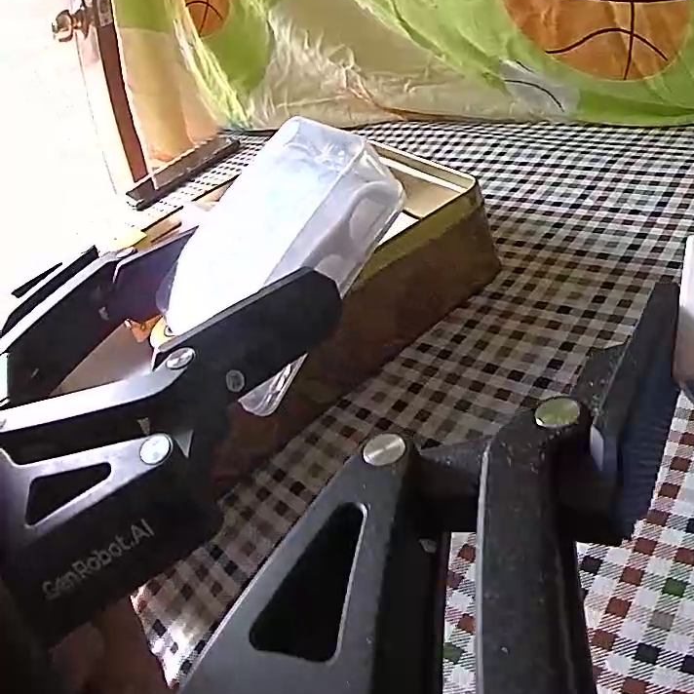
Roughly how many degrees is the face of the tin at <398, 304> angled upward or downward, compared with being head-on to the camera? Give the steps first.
Normal (right, down, forward): (0.49, 0.36, -0.79)
Result: down by 22°

